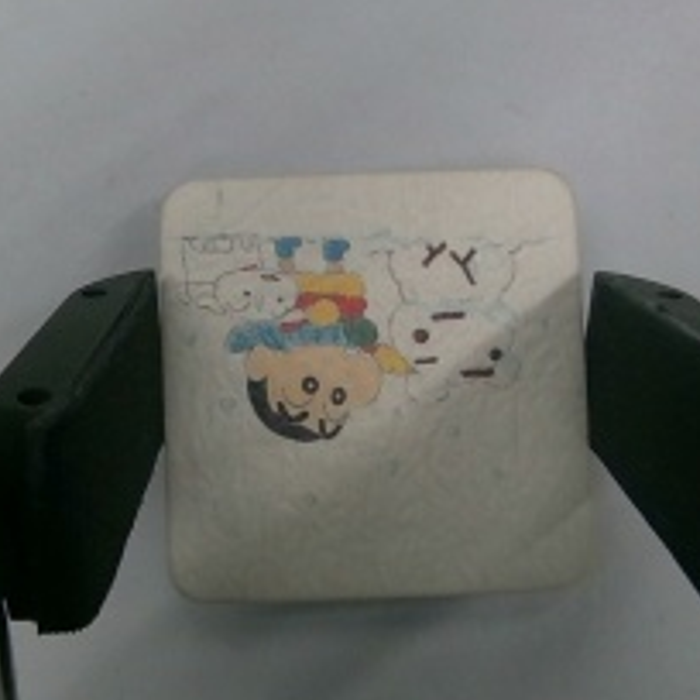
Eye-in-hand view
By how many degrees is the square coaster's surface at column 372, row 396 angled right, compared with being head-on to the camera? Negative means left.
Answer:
4
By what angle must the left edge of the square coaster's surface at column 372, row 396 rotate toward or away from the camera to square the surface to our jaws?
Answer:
0 deg
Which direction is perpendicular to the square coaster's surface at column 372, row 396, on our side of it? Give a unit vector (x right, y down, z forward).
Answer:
[0.03, -0.03, -1.00]
